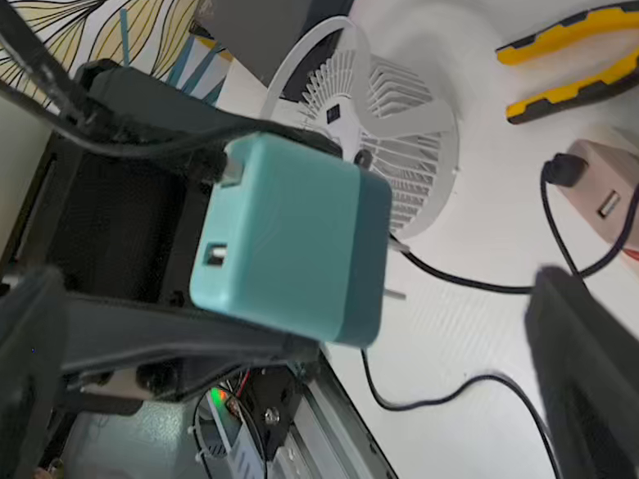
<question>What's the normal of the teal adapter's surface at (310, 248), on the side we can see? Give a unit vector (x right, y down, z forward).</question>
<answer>(0.47, 0.04, -0.88)</answer>
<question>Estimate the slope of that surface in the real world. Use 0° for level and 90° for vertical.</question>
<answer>80°.</answer>
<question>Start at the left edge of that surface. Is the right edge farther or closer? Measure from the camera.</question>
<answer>Farther.</answer>
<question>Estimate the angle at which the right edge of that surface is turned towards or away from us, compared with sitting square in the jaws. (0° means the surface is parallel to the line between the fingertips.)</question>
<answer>26° away from us.</answer>
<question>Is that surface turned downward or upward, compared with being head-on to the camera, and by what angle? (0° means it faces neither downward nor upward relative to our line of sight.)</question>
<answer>3° downward.</answer>
